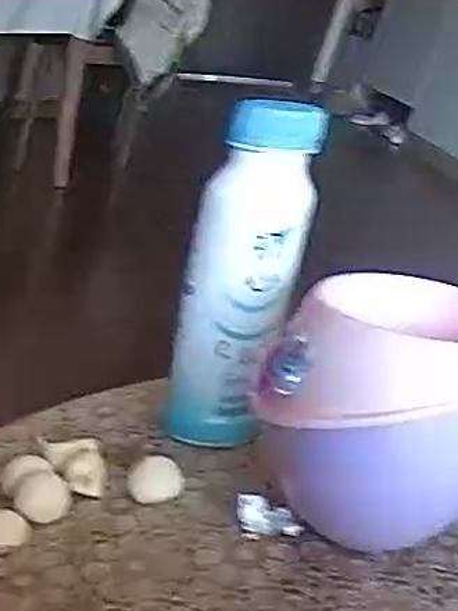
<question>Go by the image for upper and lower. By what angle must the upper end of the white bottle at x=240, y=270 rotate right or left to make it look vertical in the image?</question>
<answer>turn it 15 deg left</answer>
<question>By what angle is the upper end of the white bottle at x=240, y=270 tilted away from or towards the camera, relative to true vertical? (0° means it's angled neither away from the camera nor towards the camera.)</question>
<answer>4 deg away</answer>
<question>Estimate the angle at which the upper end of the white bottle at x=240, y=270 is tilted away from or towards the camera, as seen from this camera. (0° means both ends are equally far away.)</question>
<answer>12 deg towards</answer>
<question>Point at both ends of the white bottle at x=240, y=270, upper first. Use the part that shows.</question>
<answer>x=293, y=101 and x=201, y=445</answer>
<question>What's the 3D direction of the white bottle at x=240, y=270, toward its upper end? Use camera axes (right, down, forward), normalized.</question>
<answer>[0.18, -0.96, -0.23]</answer>
